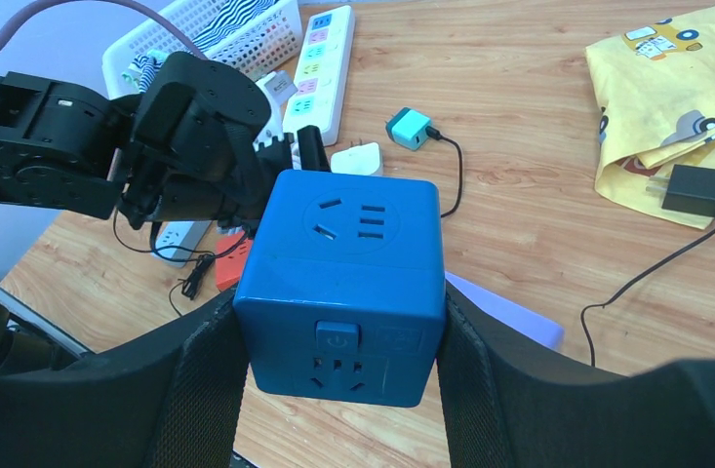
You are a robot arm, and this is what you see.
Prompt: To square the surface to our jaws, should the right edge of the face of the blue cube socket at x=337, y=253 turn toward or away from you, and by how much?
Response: turn it 3° toward me

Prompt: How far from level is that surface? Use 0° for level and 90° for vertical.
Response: 23°

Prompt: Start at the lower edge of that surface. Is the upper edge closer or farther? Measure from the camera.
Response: farther

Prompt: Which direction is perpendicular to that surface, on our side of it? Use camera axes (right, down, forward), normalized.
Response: (0.04, -0.65, -0.76)

